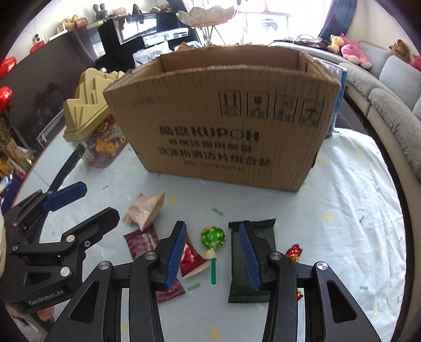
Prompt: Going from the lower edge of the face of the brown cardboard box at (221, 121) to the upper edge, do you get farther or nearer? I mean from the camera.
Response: nearer

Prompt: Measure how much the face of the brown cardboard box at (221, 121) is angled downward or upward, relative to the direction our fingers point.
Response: 43° down

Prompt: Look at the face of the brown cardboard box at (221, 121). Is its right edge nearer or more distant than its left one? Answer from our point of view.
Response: nearer

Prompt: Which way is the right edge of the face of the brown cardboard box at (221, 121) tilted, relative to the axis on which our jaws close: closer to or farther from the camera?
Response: closer

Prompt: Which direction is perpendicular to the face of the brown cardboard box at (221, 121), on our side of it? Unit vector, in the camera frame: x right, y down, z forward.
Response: x=-0.27, y=0.78, z=-0.56

